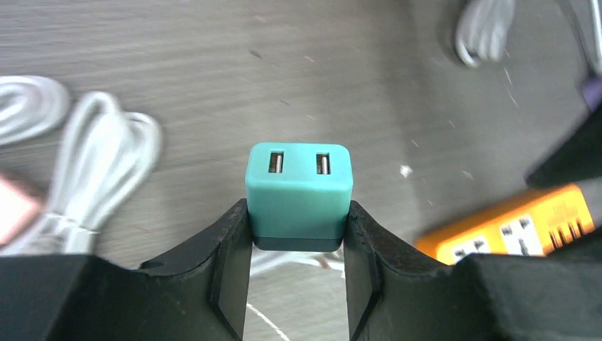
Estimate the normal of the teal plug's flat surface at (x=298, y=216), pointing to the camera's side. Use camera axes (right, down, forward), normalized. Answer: [-0.02, 0.58, -0.81]
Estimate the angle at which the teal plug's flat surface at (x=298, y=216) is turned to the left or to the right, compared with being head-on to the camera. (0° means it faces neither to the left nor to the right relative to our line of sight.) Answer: 2° to the left
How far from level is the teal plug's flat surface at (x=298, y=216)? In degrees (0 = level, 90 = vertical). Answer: 43°
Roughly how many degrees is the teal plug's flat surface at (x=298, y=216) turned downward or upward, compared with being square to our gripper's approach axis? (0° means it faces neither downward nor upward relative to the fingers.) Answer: 14° upward
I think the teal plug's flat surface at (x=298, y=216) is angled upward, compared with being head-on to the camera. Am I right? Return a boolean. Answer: false
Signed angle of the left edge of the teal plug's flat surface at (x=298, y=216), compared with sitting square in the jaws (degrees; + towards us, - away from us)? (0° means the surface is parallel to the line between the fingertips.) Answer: -1
